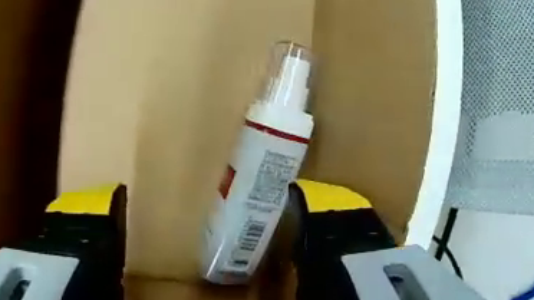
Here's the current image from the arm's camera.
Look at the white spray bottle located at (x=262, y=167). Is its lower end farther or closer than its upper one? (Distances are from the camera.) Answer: farther
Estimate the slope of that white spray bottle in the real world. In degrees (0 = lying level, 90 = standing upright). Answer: 2°
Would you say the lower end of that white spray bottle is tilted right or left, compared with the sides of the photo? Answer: left
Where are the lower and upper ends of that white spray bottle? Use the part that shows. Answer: (x=218, y=285) and (x=297, y=44)
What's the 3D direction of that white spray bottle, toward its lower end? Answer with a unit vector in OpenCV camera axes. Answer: [-0.28, 0.96, 0.08]
